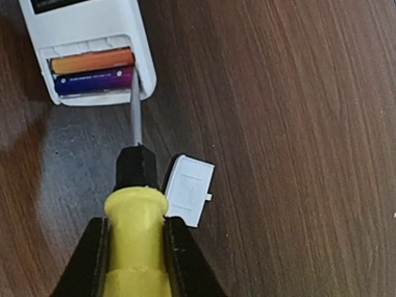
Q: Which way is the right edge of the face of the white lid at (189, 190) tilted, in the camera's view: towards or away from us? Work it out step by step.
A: Normal (right, down, forward): [0.56, 0.02, -0.83]
Result: Away from us.
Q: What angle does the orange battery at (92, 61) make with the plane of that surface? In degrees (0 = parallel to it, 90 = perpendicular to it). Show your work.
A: Ends: left (51, 67); right (133, 55)
Axis, right to left (right, down, forward): [-0.97, 0.06, 0.24]
Other normal: [0.56, 0.02, -0.83]
Result: 47°.
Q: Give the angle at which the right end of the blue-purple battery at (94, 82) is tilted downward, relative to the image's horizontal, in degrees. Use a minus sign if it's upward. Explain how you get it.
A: Ends: right (134, 76); left (55, 88)
Result: -9
